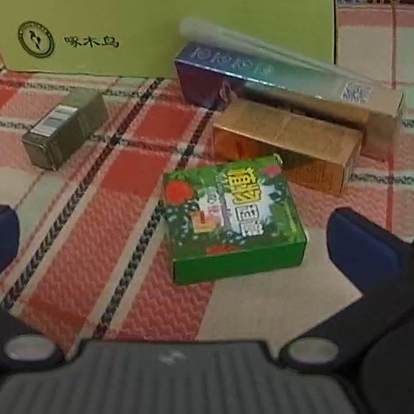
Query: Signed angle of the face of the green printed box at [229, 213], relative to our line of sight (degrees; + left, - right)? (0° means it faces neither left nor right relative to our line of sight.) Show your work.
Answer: Normal (right, down, forward): x=-0.08, y=-0.65, z=-0.75
Result: 4
